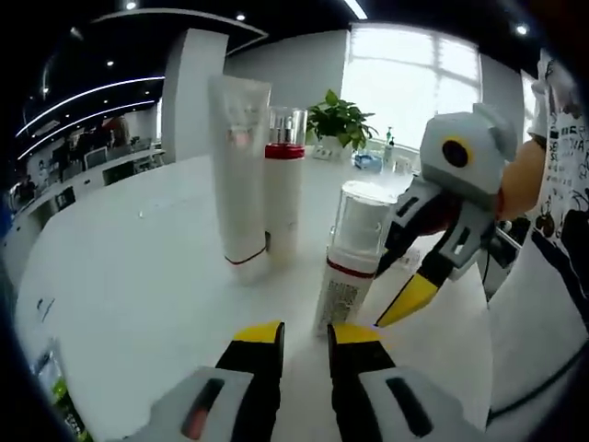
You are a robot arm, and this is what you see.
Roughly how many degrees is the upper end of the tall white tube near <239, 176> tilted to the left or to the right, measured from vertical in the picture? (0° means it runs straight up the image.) left by 2°
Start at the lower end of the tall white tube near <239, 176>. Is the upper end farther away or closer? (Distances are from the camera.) closer
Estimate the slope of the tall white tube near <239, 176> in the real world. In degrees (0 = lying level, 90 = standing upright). 88°
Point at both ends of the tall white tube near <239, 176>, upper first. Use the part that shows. <241, 74> and <248, 278>
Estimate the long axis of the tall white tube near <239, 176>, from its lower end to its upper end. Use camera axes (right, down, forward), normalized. x=0.04, y=-0.90, z=-0.43
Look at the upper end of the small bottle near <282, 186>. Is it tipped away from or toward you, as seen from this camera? toward
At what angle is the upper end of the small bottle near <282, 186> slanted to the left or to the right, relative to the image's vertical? right by 2°
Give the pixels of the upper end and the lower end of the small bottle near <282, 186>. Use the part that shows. <286, 107> and <281, 265>
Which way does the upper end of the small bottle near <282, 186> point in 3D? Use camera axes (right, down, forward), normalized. x=0.04, y=-0.90, z=-0.43
